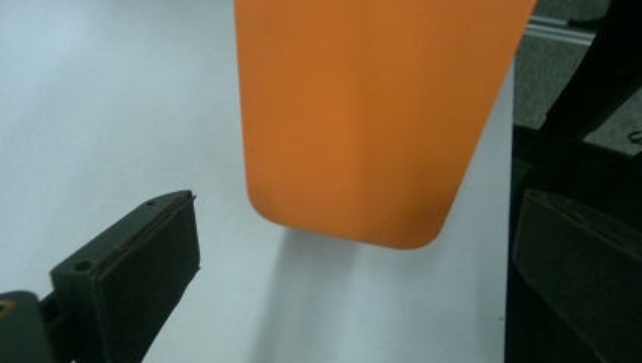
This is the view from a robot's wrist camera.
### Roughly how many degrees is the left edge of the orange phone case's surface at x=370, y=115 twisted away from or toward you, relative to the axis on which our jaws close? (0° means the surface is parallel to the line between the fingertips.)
away by 11 degrees

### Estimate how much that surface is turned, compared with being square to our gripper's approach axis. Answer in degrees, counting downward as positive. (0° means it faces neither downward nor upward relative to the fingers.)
20

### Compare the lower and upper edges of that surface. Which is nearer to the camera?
upper

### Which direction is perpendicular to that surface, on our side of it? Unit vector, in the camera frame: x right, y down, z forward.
[-0.20, 0.59, -0.78]

